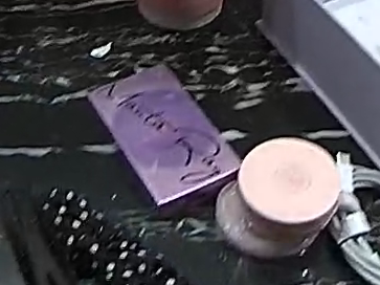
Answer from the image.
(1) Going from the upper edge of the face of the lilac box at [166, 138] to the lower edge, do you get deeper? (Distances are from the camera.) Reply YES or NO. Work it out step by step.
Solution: Normal (right, down, forward): x=0.01, y=-0.63, z=-0.78
Result: NO
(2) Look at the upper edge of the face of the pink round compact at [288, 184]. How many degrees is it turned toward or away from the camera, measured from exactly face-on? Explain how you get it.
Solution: Normal (right, down, forward): x=0.01, y=-0.62, z=-0.78
Result: Away by 35 degrees.
